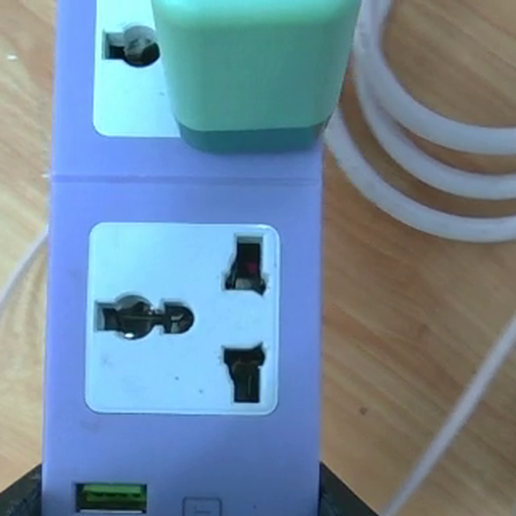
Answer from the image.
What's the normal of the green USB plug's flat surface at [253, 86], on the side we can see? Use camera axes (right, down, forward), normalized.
x=0.01, y=0.94, z=-0.35
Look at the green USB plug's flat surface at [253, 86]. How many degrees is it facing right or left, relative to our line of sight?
right by 1°
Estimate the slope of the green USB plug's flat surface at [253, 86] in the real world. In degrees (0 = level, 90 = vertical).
70°
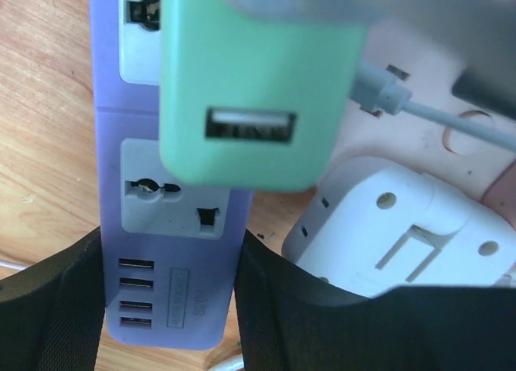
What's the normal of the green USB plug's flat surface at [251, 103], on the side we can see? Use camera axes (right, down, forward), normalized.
x=0.11, y=0.44, z=-0.89
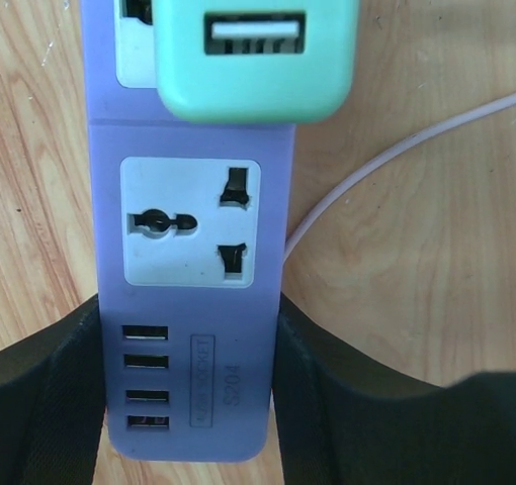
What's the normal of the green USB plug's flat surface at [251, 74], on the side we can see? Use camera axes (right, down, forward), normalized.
x=0.02, y=0.34, z=-0.94
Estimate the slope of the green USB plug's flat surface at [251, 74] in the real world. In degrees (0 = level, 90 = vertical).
8°
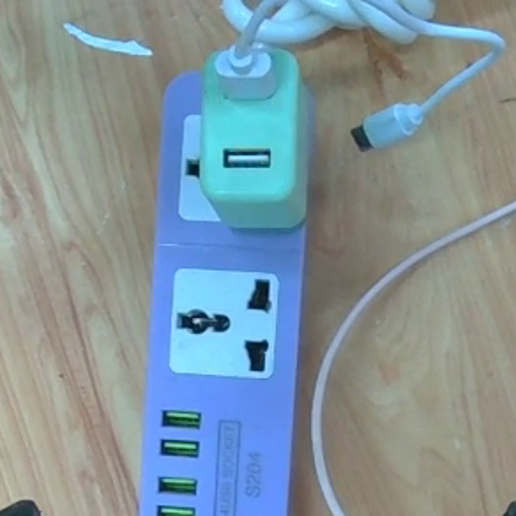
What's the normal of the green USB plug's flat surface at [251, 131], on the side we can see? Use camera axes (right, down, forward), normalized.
x=-0.11, y=-0.14, z=-0.98
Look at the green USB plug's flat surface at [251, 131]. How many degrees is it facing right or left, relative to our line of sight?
left by 7°
